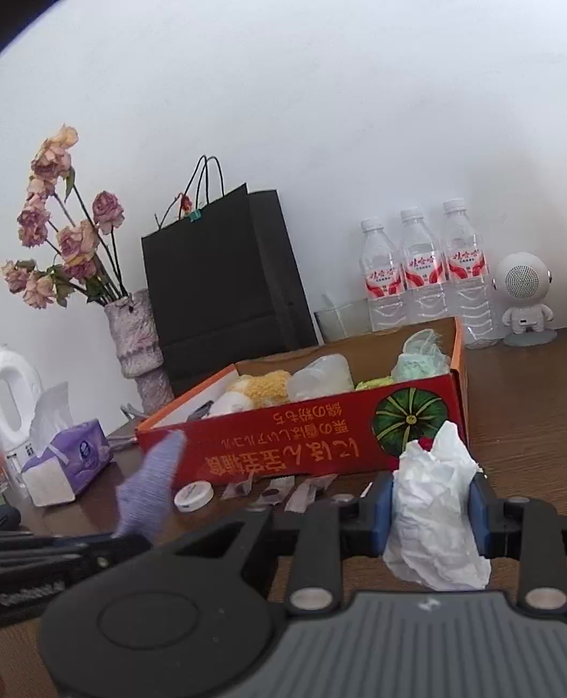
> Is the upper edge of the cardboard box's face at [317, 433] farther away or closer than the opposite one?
Closer
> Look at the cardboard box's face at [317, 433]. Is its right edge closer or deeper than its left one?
Closer
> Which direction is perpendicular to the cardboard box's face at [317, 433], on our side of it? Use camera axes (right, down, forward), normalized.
(-0.39, 0.30, -0.87)
